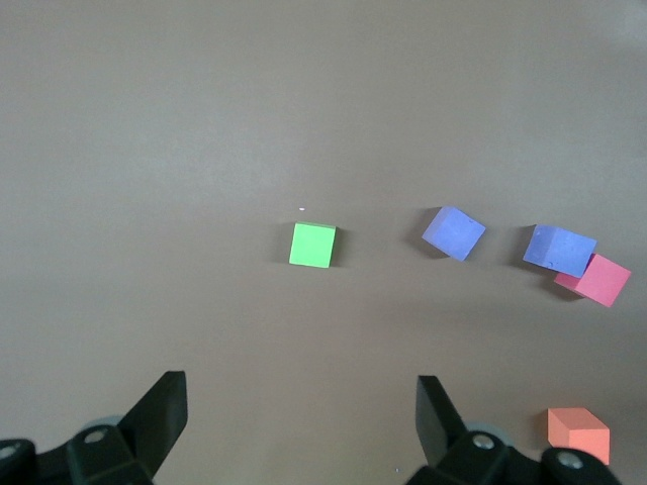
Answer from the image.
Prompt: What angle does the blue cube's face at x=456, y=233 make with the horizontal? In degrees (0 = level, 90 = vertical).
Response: 1°

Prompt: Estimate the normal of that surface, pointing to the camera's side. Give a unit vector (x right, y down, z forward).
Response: x=-0.04, y=0.09, z=-1.00

